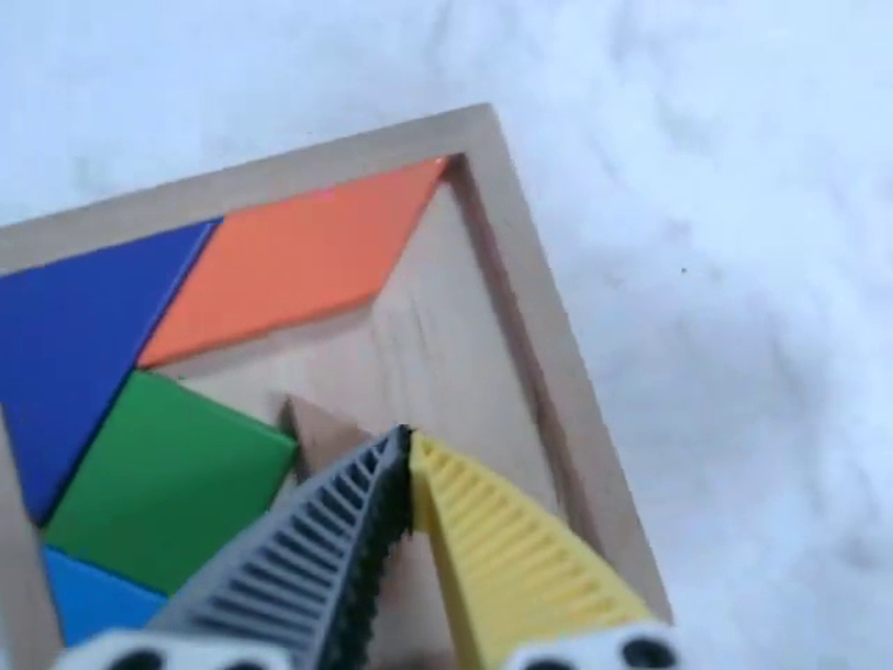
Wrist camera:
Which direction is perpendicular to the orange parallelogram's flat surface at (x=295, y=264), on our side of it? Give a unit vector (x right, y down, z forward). [0.14, -0.14, -0.98]
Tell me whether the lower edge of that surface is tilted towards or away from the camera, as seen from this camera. towards the camera
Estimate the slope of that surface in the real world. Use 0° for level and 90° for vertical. 1 degree
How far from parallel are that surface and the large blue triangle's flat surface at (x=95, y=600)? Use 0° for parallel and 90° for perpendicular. 3 degrees
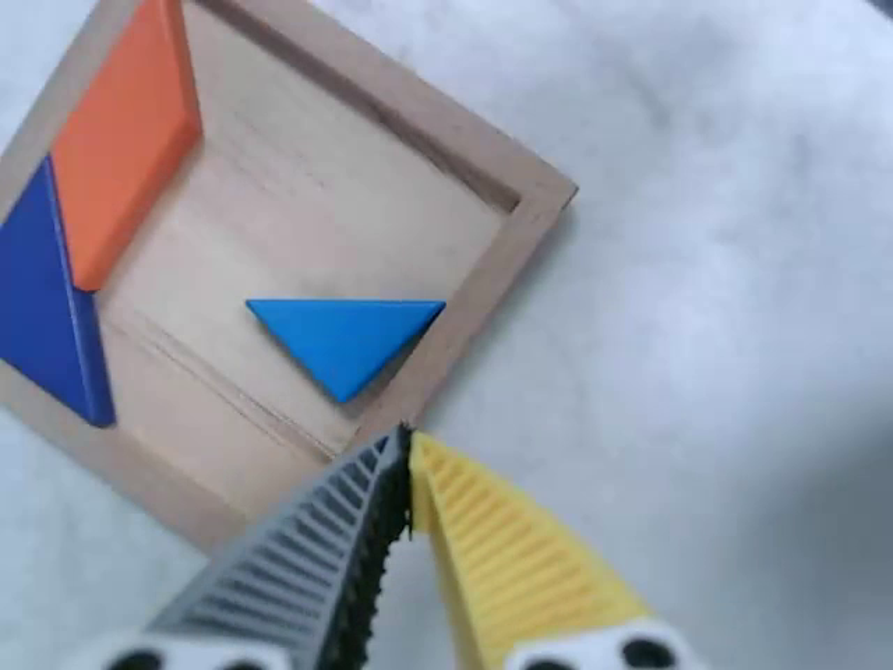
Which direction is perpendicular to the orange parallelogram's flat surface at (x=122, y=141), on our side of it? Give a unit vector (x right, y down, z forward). [-0.07, 0.01, -1.00]
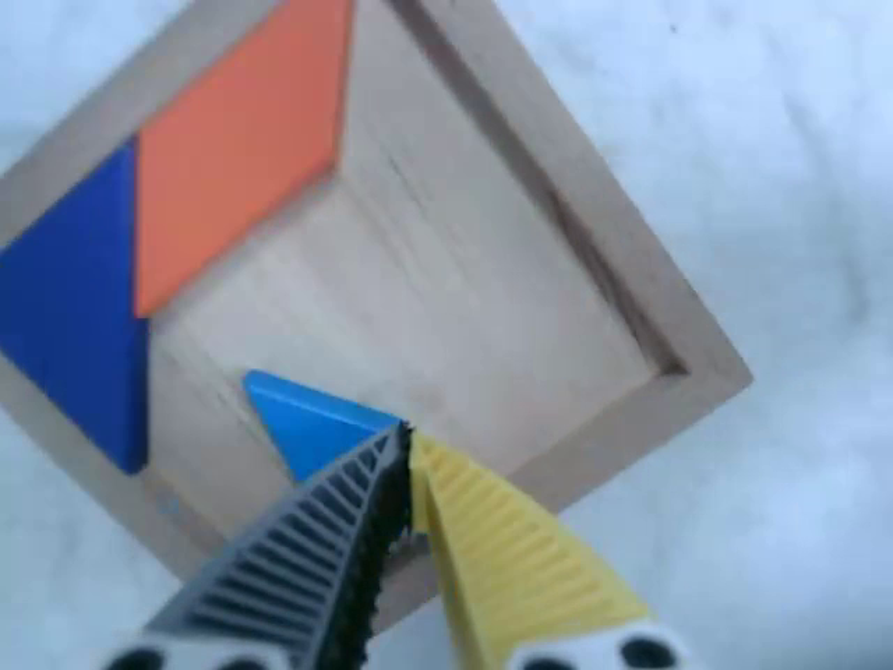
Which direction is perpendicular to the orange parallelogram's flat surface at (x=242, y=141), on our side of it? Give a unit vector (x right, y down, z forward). [0.01, 0.23, -0.97]
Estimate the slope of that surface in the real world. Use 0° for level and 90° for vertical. 0 degrees
